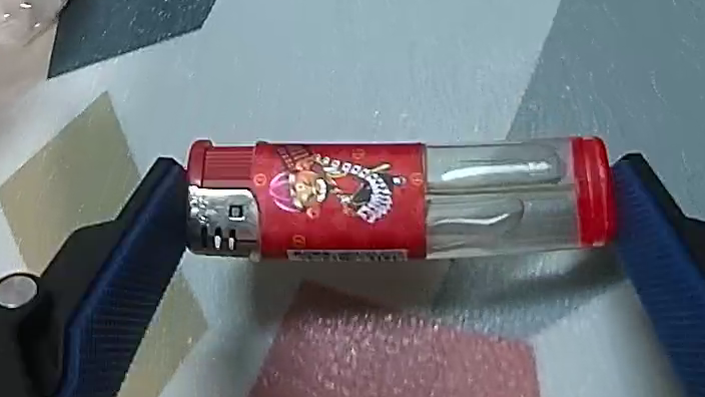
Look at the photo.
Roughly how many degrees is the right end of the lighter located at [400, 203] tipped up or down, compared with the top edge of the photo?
1° up.
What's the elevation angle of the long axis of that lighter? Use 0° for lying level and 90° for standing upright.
7°.
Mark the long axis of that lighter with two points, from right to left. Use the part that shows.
[614, 191] and [186, 199]
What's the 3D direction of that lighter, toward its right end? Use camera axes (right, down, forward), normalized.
x=0.99, y=-0.01, z=-0.11
